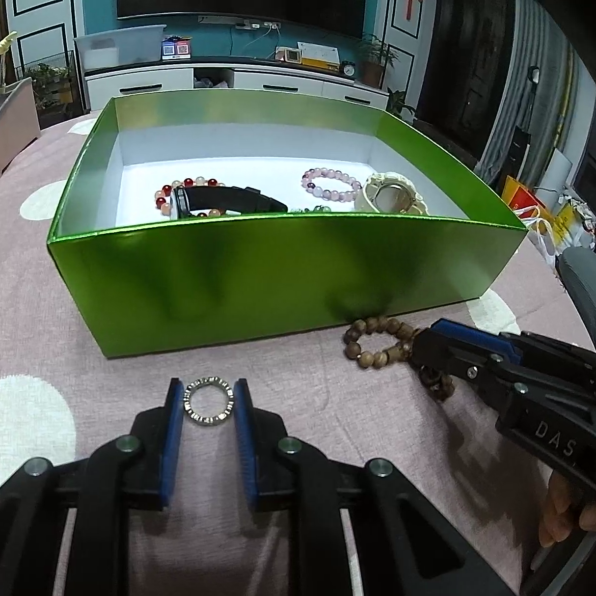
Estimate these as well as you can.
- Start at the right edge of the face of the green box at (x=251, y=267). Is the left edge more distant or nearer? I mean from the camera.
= nearer
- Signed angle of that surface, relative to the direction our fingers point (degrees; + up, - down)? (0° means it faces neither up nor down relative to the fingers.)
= -38
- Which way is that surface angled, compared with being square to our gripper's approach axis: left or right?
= right
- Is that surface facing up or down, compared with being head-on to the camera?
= down
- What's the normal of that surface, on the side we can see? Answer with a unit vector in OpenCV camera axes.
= [0.33, 0.77, -0.55]
